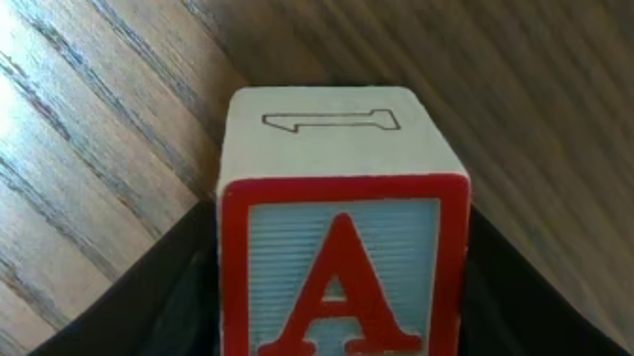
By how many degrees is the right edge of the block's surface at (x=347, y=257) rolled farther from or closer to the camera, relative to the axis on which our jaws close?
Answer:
Farther from the camera by 6°
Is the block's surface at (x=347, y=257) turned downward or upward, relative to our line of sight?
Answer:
Downward
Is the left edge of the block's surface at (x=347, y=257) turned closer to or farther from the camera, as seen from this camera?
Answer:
Closer to the camera
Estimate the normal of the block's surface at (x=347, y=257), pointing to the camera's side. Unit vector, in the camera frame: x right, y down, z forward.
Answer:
(0.09, 0.40, -0.91)
